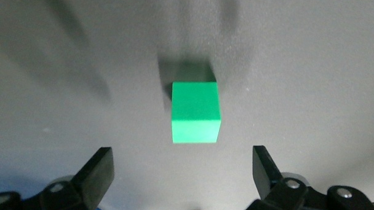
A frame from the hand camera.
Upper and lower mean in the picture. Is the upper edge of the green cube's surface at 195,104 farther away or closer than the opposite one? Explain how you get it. Normal (right, down, forward): x=-0.02, y=-0.61, z=-0.79
Result: farther away
